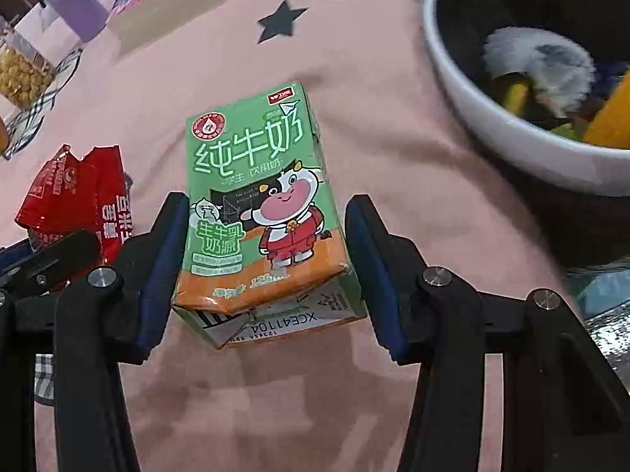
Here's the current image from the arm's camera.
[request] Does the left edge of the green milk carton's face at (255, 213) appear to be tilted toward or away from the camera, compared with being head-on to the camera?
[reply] away
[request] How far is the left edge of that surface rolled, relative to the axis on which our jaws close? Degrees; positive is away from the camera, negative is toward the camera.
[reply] 17
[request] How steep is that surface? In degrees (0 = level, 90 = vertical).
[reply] 11 degrees
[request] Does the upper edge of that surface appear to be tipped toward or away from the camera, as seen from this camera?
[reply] away
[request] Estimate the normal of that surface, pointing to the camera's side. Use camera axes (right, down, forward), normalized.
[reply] [-0.20, -0.40, -0.90]
